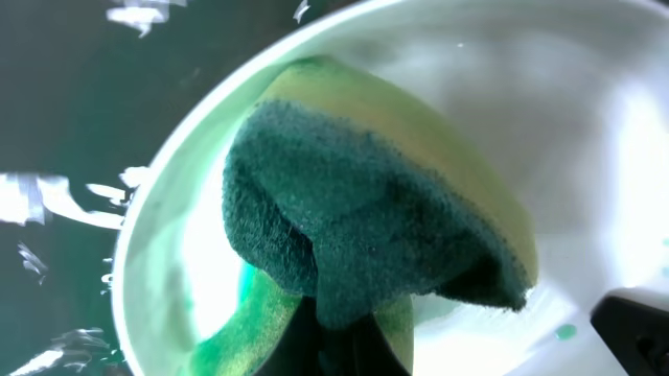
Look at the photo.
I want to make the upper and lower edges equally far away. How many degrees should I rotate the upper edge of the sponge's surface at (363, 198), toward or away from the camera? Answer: turn it away from the camera by 4°
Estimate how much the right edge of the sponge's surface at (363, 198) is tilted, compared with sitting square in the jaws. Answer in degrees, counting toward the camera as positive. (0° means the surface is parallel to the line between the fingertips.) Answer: 2
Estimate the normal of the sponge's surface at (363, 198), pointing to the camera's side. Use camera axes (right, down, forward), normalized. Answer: [-0.04, 0.04, -1.00]
